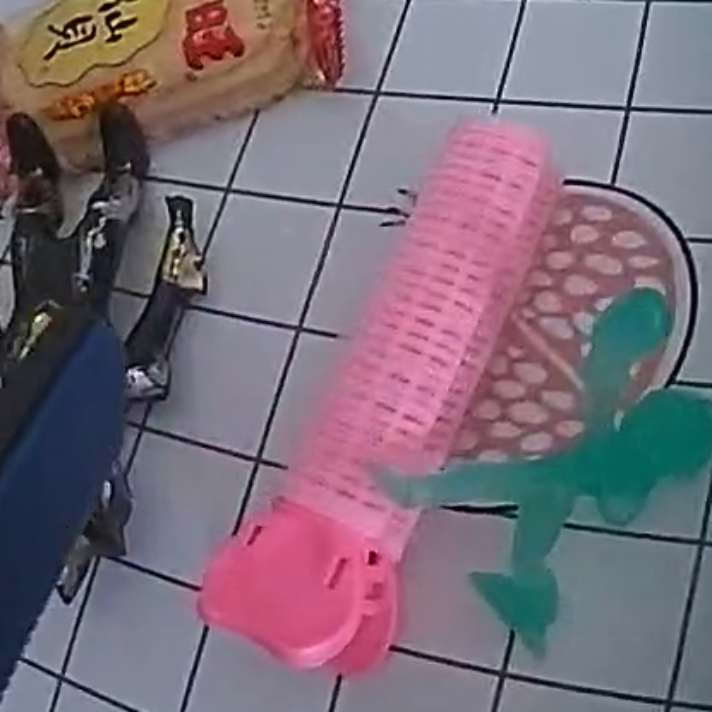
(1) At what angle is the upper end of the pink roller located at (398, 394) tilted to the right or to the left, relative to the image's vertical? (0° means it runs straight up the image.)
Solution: Right by 25 degrees.
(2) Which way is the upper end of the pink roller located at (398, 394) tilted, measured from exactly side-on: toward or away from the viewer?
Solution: Away.
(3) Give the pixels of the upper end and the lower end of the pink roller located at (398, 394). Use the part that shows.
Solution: (522, 128) and (271, 655)
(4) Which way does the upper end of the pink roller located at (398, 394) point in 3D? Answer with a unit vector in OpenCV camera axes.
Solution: [0.43, -0.88, 0.21]
